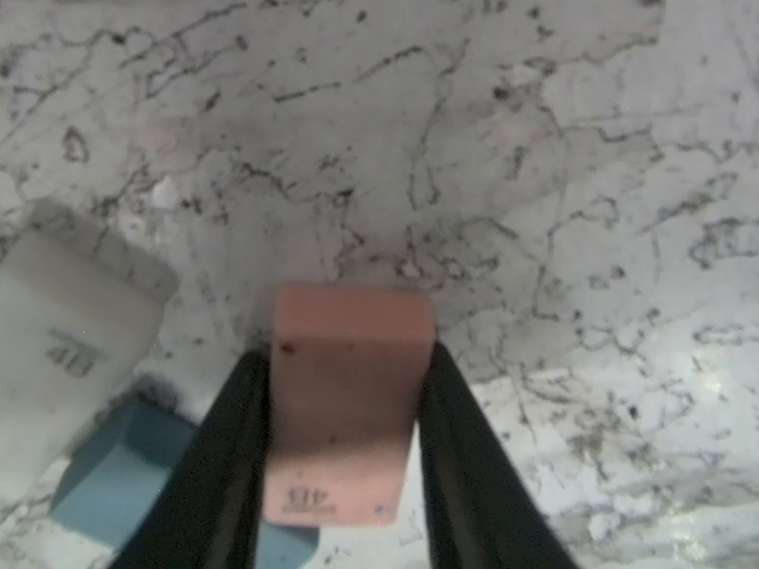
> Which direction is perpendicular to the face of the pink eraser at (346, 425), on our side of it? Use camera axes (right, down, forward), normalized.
x=0.08, y=0.66, z=-0.75
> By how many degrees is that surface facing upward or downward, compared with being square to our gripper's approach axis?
5 deg upward
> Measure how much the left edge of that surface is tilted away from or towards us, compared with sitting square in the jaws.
2 deg towards us
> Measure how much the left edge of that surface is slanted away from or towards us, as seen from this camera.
2 deg towards us
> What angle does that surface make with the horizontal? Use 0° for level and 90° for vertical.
2 deg
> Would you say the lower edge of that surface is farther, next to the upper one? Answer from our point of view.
Yes
